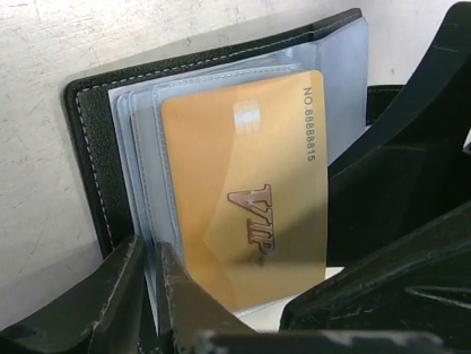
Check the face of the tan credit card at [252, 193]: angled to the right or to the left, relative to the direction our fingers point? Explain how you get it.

Normal (right, down, forward): x=0.35, y=0.27, z=-0.90
Fingers: x=-0.09, y=-0.74, z=0.66
Result: right

